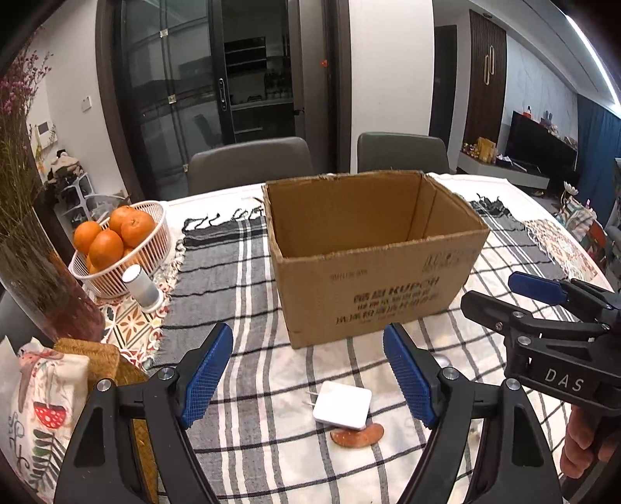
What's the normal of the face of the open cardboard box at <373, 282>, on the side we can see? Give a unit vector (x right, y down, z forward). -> x=0.19, y=0.65, z=-0.73
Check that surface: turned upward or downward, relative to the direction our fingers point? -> down
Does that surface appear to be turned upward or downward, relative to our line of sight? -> down
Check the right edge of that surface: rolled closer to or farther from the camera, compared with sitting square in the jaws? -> farther
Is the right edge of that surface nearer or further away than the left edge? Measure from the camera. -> further away
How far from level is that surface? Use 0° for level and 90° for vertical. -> 89 degrees
